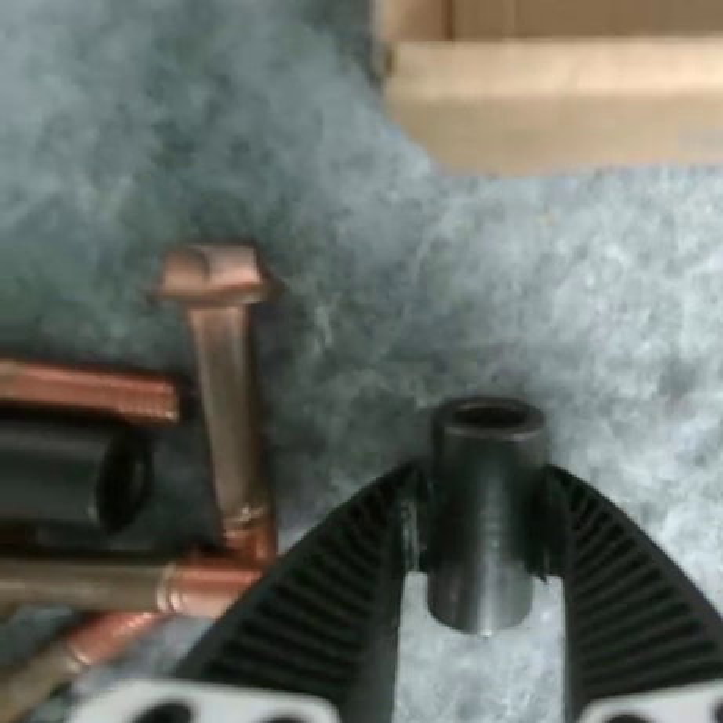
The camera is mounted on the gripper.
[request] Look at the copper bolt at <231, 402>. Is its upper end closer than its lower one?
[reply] yes
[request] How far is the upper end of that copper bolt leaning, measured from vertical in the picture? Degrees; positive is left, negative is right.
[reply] 8
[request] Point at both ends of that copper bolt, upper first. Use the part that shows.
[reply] <209, 243> and <252, 562>
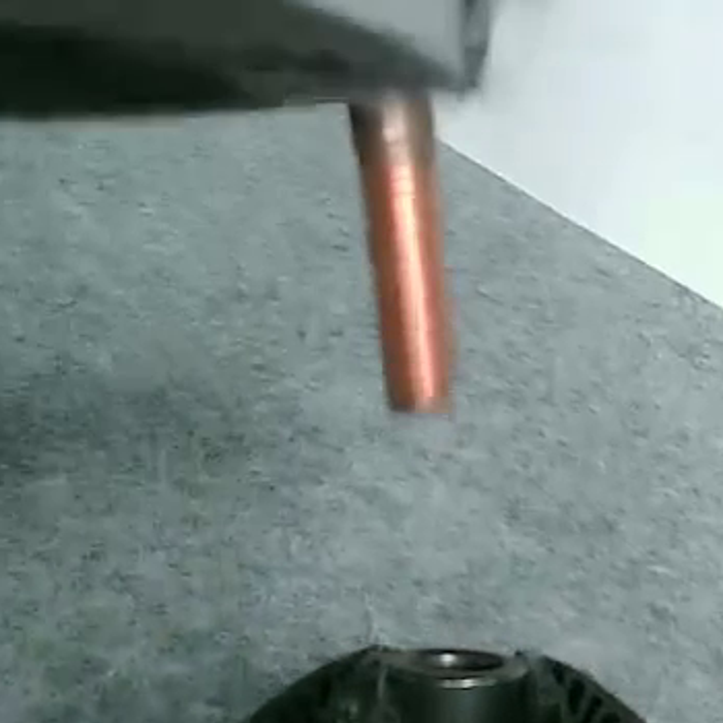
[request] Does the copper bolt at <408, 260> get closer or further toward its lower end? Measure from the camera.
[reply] closer
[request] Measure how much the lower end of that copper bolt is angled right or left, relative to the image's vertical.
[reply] right by 6 degrees
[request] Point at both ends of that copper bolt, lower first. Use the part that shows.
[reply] <423, 410> and <391, 95>
